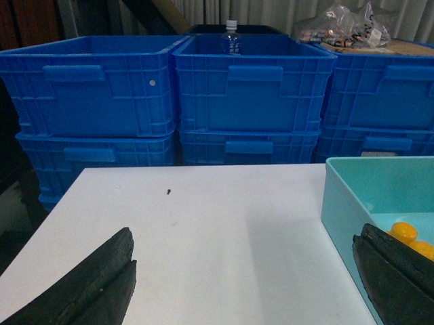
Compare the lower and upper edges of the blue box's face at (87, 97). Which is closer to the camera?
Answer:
The upper edge.
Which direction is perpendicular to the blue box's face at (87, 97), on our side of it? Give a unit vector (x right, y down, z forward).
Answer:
[-0.01, 0.52, -0.85]
